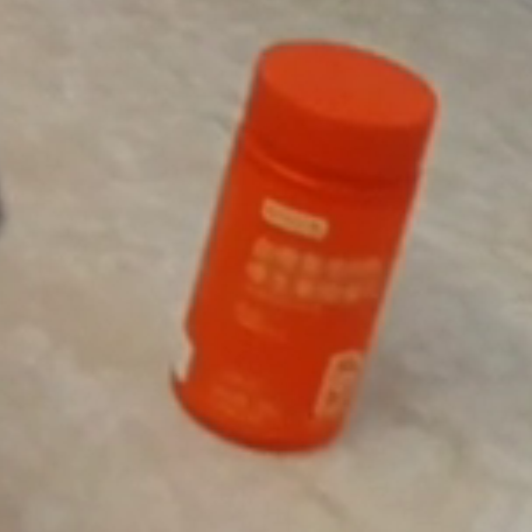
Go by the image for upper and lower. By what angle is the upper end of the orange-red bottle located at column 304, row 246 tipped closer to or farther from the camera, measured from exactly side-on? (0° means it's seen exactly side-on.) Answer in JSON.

{"direction": "closer", "degrees": 26}

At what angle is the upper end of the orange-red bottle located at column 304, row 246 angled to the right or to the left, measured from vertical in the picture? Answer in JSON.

{"direction": "right", "degrees": 13}

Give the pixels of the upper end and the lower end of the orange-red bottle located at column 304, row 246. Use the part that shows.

column 348, row 46 and column 254, row 446

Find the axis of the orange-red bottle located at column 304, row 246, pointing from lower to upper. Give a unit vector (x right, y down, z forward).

[0.20, -0.87, -0.45]

